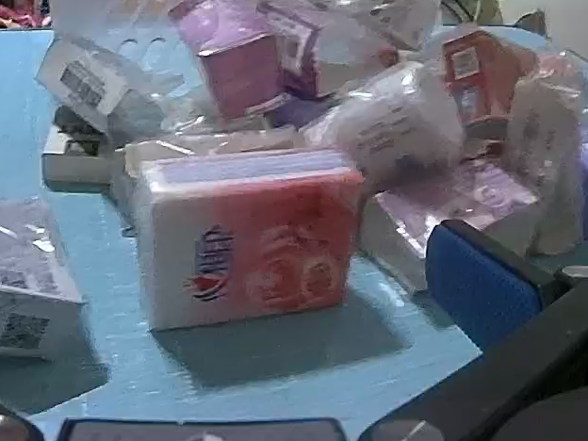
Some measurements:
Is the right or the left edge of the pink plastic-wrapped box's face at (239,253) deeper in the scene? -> Right.
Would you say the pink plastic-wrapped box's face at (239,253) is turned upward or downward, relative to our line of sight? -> Down.
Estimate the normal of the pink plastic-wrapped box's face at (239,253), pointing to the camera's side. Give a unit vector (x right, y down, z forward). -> (0.37, 0.45, -0.81)
